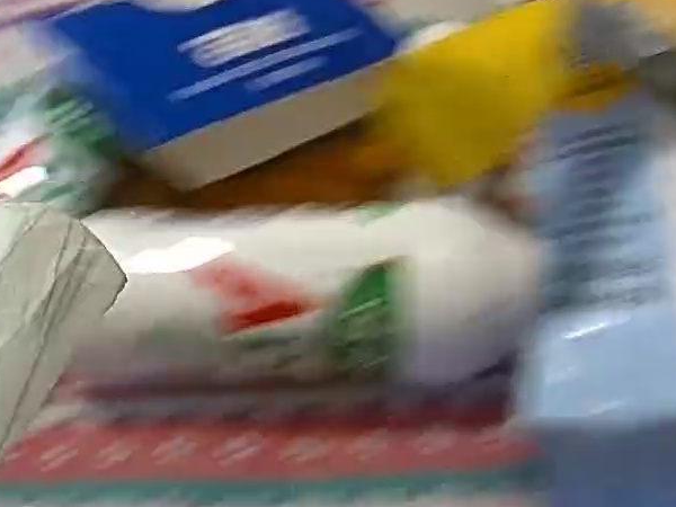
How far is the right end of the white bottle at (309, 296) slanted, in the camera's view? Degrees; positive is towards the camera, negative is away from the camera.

3

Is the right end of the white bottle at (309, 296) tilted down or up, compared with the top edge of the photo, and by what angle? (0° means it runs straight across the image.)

2 degrees down

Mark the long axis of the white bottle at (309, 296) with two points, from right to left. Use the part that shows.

(539, 304) and (74, 291)

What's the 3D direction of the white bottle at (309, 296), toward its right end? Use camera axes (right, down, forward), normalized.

(1.00, 0.01, -0.01)

